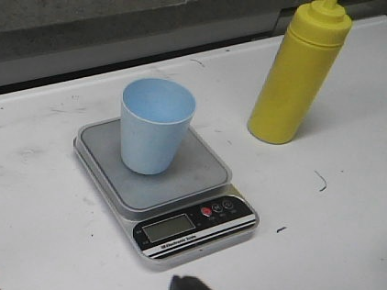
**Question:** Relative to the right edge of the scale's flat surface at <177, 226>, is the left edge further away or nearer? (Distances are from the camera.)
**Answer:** Nearer

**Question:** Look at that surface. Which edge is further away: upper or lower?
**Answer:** Upper

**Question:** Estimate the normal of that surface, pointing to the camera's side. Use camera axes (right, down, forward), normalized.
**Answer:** (0.29, -0.68, -0.67)

